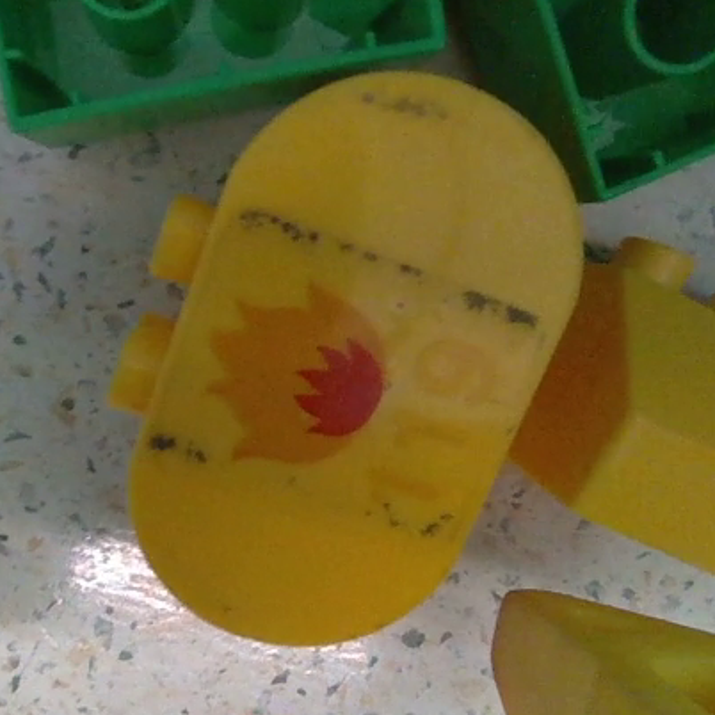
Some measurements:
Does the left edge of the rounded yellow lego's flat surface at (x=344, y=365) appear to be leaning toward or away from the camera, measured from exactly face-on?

Toward the camera.

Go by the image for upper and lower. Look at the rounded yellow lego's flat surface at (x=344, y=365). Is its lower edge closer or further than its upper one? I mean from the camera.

Further.

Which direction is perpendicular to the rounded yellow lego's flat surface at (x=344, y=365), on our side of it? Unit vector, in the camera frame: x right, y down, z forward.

x=0.21, y=0.19, z=-0.96

